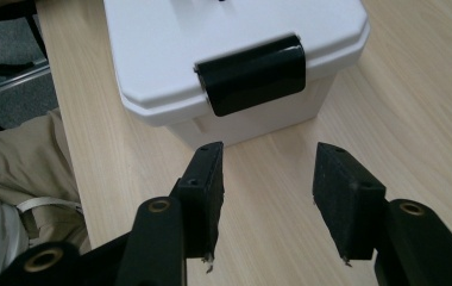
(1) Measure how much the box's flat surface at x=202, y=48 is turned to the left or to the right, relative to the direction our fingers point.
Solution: 7 degrees left
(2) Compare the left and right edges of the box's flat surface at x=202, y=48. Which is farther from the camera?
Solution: left
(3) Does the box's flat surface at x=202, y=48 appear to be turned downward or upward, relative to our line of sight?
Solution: up
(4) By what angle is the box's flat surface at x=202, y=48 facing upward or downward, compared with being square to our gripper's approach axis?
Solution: 37 degrees up
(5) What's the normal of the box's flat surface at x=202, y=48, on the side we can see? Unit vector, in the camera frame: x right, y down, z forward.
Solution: x=-0.15, y=-0.33, z=-0.93
